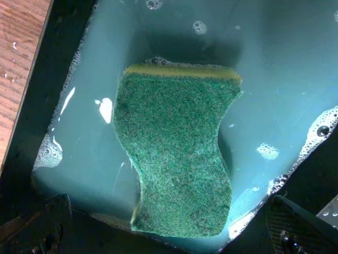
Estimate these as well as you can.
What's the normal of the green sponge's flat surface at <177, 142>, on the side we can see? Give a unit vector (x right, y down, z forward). (-0.01, 0.42, -0.91)
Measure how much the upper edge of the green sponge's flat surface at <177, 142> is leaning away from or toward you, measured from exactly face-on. 29° toward
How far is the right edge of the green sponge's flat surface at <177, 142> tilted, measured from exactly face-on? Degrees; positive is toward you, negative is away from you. -2
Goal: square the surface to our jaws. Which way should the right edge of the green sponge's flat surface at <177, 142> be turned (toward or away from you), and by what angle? 0°
